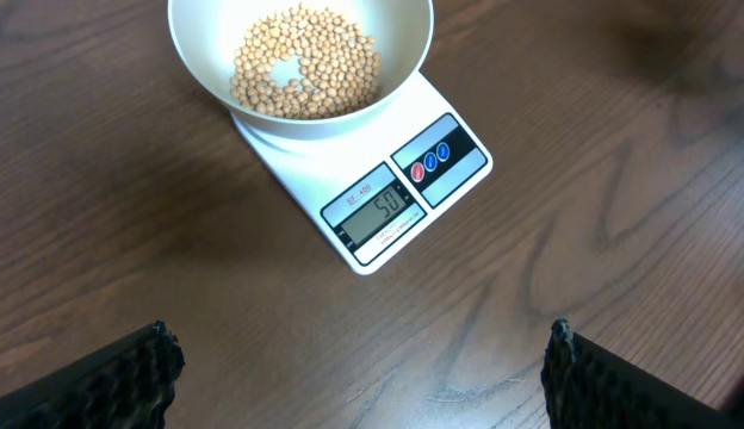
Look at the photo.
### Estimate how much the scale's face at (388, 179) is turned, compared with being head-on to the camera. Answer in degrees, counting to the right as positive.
14

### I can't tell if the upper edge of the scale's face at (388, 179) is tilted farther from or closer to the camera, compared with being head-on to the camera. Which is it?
farther

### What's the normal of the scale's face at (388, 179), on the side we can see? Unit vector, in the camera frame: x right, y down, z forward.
[0.20, -0.18, -0.96]

